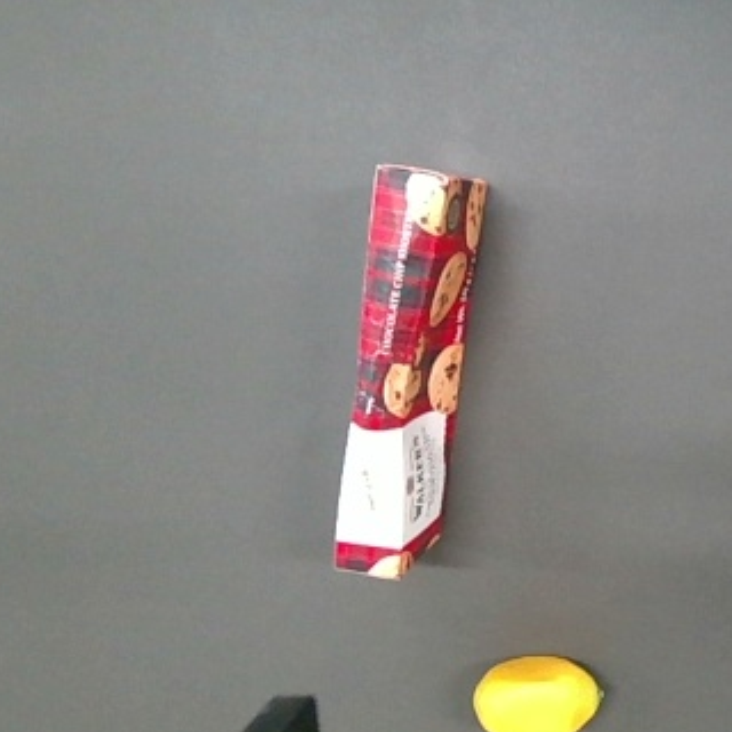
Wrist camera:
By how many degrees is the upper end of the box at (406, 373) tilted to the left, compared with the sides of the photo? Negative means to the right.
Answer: -7
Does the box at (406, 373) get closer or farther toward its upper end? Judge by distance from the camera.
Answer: Closer.
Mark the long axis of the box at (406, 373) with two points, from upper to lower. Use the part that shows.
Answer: (432, 170) and (380, 576)
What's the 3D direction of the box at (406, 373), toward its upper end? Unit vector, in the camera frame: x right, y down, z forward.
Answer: x=0.11, y=-0.97, z=-0.23
